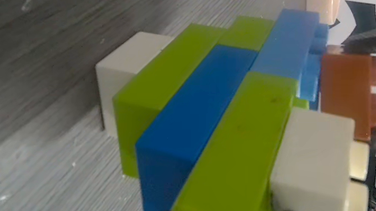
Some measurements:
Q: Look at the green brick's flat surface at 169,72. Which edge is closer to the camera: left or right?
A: right
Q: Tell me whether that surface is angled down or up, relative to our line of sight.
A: up
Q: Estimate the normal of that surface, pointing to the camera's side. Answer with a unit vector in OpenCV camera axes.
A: [-0.08, -0.79, -0.60]
